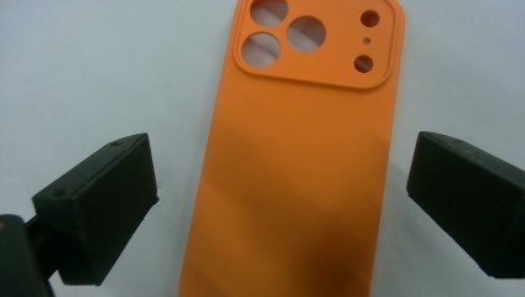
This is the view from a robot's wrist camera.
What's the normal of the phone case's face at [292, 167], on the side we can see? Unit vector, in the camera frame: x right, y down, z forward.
x=-0.09, y=-0.11, z=-0.99

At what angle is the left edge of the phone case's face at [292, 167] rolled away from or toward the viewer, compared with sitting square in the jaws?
away by 6°

